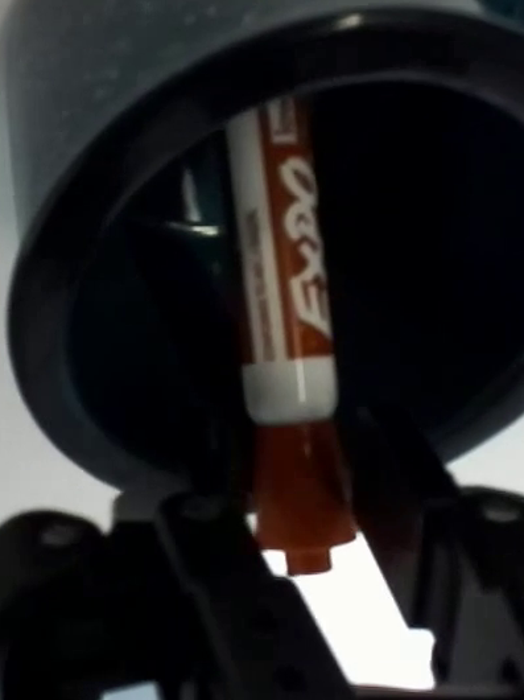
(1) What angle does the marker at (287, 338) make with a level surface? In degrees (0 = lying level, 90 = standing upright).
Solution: 37°
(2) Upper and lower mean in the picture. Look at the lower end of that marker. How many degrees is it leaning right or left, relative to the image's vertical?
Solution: 5° right
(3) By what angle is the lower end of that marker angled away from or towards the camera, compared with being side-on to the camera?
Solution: 8° away
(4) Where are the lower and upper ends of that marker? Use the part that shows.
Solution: (308, 575) and (266, 102)
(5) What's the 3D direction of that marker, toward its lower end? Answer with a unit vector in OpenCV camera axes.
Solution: [0.09, 0.99, 0.14]
